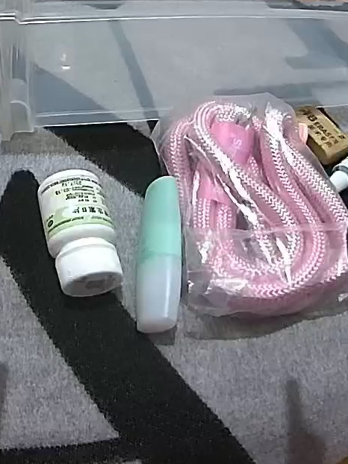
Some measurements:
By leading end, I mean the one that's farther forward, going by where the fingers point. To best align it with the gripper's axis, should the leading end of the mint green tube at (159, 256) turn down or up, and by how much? Turn it 24 degrees down.
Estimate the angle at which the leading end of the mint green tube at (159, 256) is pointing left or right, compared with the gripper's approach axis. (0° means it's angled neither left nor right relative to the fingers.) 3 degrees right.
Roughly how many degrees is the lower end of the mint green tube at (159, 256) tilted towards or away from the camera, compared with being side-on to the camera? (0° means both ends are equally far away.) 30 degrees towards the camera.
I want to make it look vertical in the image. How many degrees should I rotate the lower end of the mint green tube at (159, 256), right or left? Turn it 2 degrees right.
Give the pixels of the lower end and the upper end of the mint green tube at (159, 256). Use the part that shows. (156, 334) and (162, 176)
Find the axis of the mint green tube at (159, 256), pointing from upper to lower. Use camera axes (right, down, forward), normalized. [-0.01, 0.85, -0.53]
